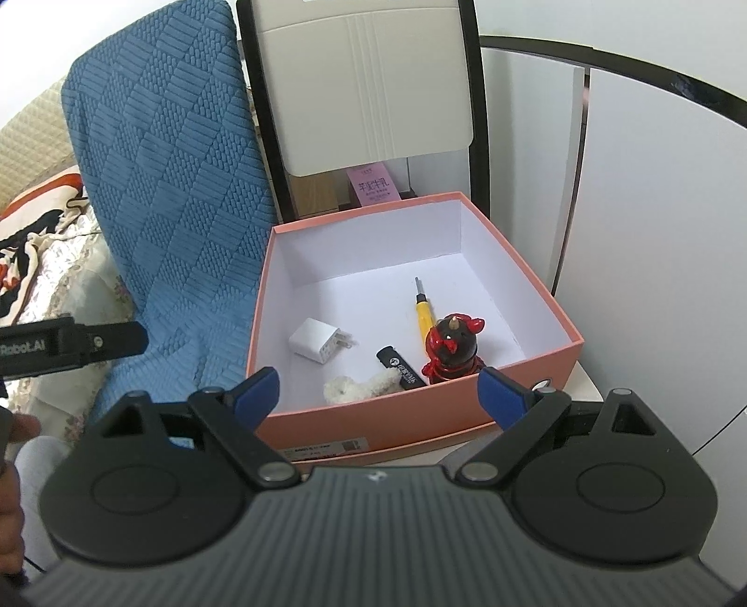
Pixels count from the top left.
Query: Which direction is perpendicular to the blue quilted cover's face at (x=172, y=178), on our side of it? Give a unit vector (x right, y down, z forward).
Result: (0.09, 0.59, -0.80)
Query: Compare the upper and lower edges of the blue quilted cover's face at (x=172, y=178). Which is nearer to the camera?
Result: Upper
